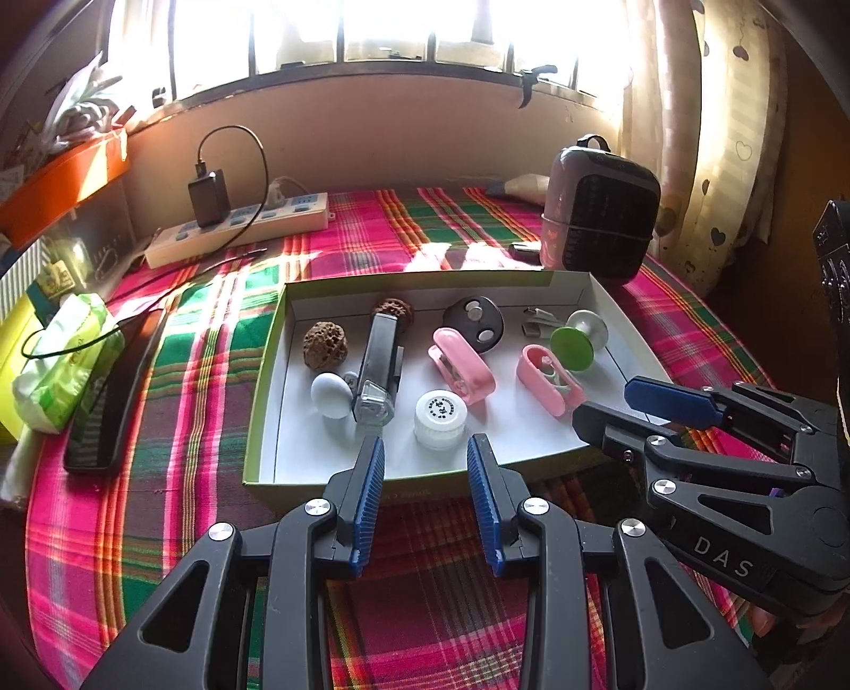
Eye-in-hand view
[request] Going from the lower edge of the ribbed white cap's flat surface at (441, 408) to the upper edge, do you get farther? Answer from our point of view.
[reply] Yes.
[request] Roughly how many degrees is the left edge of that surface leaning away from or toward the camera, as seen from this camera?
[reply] 6° toward.
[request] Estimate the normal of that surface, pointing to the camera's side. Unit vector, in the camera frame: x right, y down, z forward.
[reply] [0.04, -0.72, -0.70]
